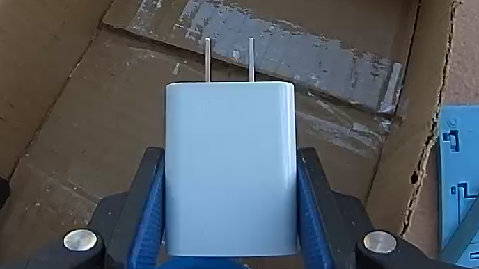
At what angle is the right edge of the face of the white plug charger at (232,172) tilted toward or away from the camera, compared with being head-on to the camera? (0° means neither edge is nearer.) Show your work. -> Normal (right, down, forward): x=0.00, y=-0.10, z=-1.00
Result: Toward by 1 degree
